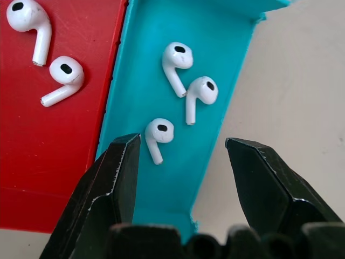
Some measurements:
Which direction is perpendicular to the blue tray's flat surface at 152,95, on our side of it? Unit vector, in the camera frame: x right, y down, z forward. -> (0.17, 0.27, -0.95)
